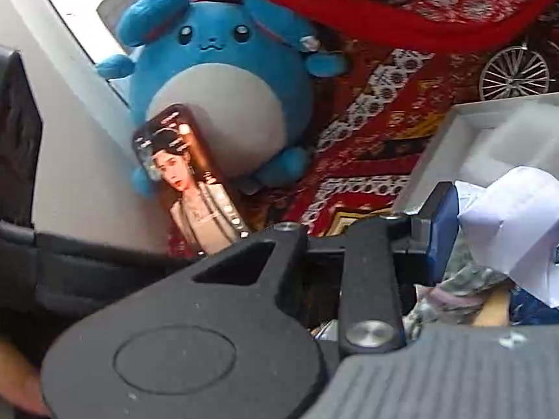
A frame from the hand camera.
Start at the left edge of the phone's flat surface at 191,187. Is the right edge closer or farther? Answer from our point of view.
closer

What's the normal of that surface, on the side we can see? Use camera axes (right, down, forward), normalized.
[-0.29, 0.34, -0.89]

